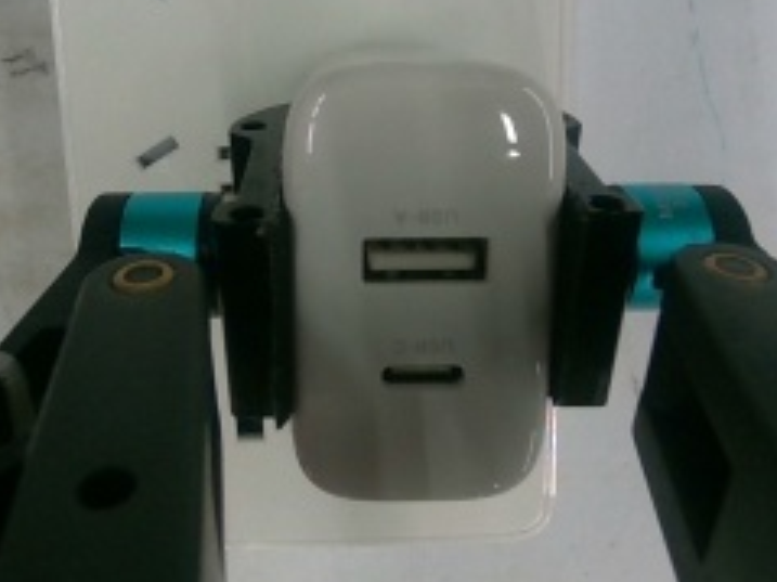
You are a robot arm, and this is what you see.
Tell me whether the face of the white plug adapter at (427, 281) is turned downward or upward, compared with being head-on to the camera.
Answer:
Down.
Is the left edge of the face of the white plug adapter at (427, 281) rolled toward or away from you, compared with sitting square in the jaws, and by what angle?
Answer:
1 degree away.
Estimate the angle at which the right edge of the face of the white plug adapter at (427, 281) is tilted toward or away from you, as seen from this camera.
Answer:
6 degrees away.
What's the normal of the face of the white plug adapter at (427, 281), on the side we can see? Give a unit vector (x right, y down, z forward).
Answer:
(0.05, 0.34, -0.94)
